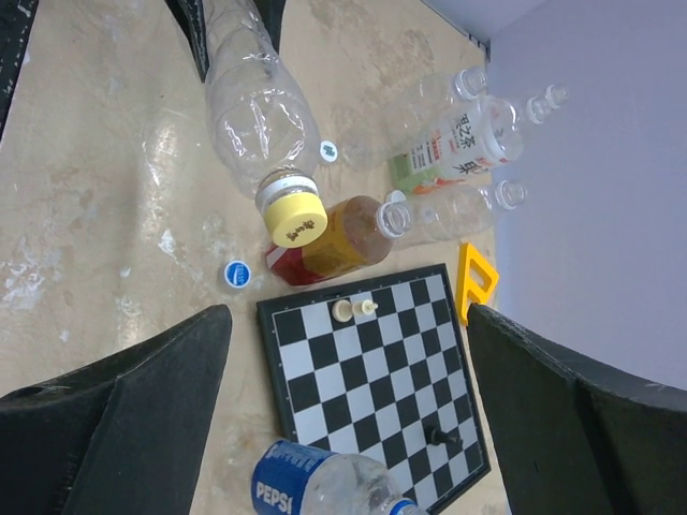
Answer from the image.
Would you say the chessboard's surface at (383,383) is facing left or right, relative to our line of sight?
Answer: right
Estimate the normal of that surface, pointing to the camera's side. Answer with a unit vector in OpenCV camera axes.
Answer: [0.60, -0.19, -0.77]
